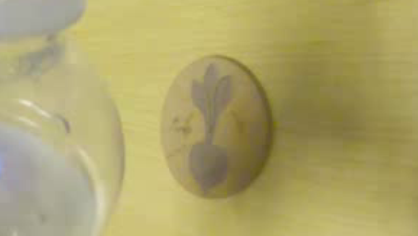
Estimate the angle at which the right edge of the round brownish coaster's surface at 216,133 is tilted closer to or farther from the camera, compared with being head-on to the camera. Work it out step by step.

Normal (right, down, forward): [-0.65, 0.03, -0.76]
Result: closer by 40°

